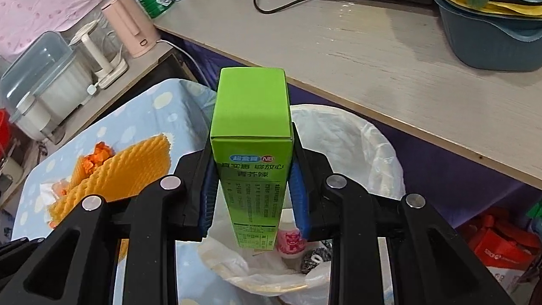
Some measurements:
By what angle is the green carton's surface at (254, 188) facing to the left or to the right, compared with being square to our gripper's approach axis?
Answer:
4° left.
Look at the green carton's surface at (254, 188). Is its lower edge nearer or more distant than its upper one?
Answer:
More distant.
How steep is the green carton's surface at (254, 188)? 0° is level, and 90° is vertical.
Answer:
86°.
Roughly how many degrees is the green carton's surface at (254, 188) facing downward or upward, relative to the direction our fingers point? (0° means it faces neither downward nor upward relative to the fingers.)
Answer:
20° down.
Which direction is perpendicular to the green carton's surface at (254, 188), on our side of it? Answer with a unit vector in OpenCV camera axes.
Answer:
x=-0.02, y=0.80, z=-0.60
